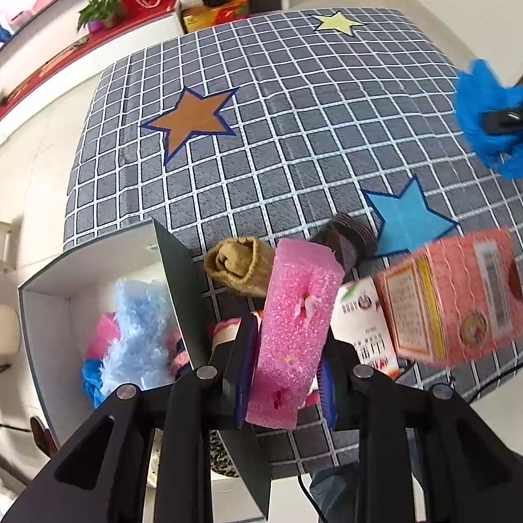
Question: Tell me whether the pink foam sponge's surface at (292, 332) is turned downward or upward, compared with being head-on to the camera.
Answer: Downward.

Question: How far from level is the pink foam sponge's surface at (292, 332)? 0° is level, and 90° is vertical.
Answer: 23 degrees.

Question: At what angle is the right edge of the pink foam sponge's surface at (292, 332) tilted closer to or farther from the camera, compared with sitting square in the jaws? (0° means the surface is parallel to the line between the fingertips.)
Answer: Closer to the camera by 3 degrees.

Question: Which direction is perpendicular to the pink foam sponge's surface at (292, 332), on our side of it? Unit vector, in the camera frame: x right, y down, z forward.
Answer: [-0.13, 0.19, -0.97]

